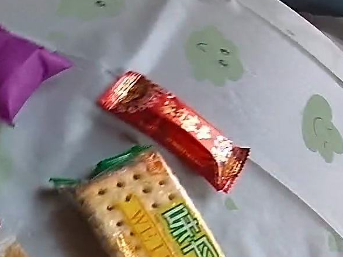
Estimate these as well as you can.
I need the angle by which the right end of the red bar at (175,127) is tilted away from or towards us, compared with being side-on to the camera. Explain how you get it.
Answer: Ends: right (237,179); left (108,82)
Axis, left to right (right, down, forward): x=0.81, y=0.58, z=-0.08
Result: 4 deg towards us
